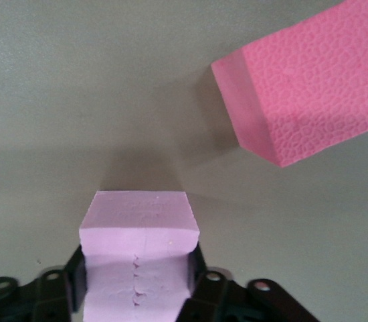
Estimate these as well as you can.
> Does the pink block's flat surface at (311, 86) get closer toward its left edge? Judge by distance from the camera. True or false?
True.
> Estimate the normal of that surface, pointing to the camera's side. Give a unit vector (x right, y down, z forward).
[0.12, 0.23, -0.97]
